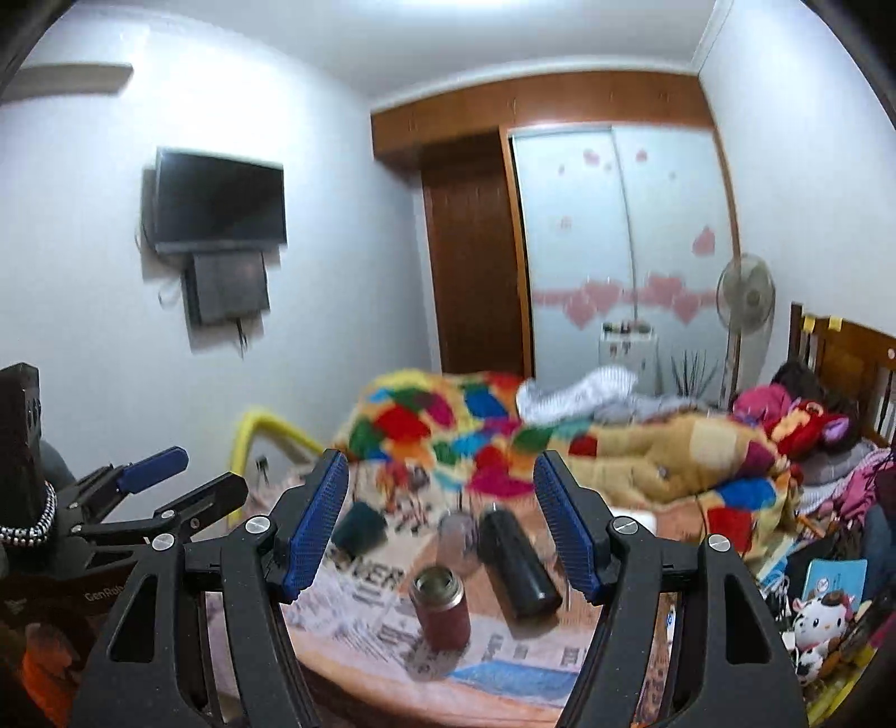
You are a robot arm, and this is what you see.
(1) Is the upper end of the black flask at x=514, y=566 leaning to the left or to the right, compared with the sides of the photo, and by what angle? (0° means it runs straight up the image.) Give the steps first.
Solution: Ends: upper x=485, y=508; lower x=544, y=622
Result: left by 27 degrees
